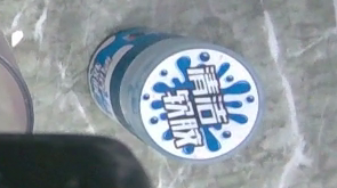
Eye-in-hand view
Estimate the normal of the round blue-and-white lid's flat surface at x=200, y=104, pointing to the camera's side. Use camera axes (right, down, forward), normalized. x=0.43, y=0.23, z=-0.87
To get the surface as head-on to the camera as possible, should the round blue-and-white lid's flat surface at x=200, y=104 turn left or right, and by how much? Turn it left by 29°
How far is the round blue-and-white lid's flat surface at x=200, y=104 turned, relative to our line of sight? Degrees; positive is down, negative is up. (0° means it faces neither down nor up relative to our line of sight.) 16
